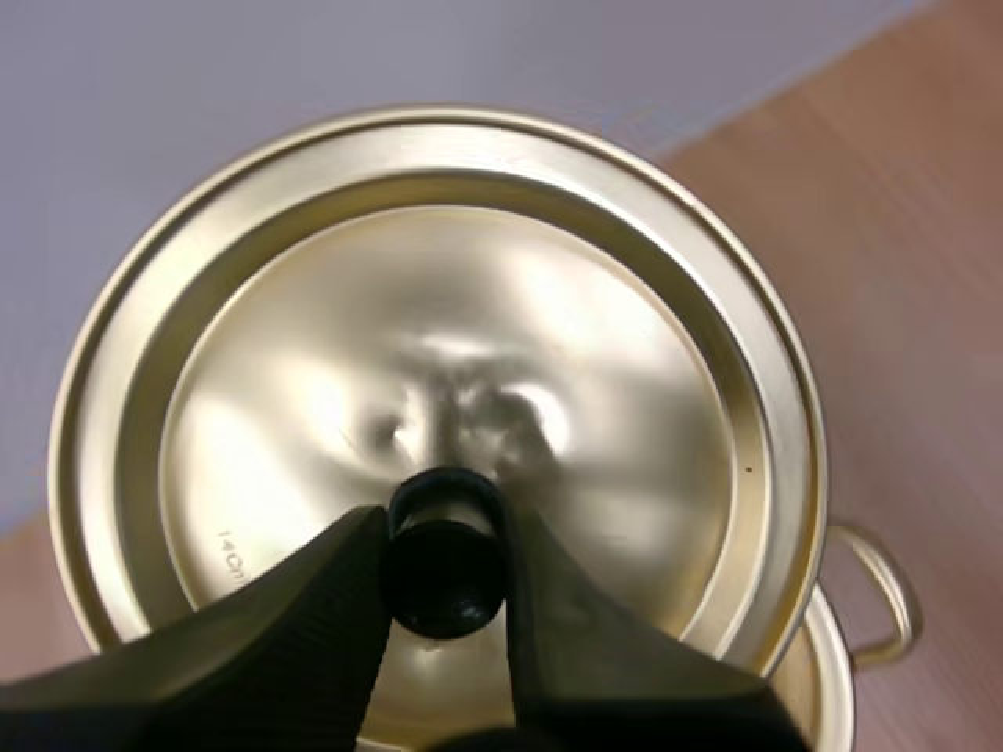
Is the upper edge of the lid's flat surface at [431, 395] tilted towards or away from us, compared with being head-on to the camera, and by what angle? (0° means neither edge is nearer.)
3 degrees towards

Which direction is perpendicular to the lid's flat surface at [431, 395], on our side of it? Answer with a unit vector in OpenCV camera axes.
x=0.00, y=0.03, z=-1.00

